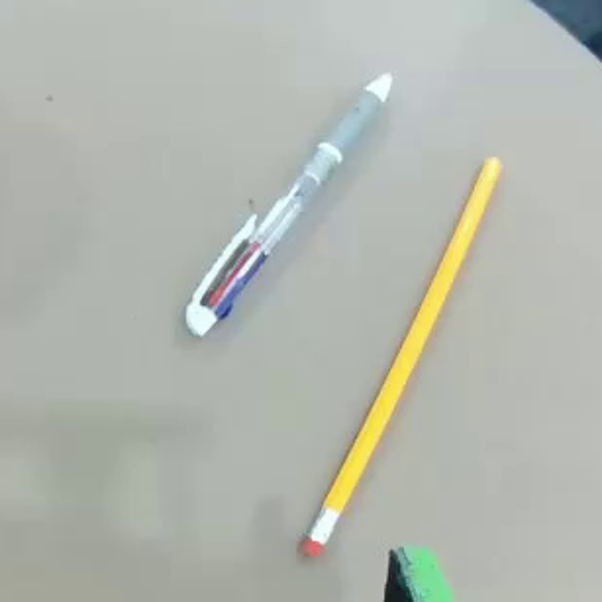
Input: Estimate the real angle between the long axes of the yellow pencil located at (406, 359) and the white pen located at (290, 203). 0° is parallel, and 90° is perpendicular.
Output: 9°.
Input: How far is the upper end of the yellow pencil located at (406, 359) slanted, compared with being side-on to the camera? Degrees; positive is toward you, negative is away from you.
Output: -25
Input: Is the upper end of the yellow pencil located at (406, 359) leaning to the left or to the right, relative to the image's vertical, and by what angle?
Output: To the right by 25°.
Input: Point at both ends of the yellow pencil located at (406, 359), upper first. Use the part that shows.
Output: (495, 157) and (306, 555)
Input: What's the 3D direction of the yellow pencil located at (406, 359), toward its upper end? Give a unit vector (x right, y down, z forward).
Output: [0.45, -0.81, 0.38]
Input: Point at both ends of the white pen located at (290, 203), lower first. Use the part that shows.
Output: (187, 328) and (394, 79)
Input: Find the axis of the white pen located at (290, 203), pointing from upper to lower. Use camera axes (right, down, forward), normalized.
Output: [-0.58, 0.74, -0.34]
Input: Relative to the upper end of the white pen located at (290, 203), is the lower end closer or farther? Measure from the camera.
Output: Closer.
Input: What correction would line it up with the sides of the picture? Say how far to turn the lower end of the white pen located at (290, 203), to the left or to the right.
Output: Turn it to the right by 40°.
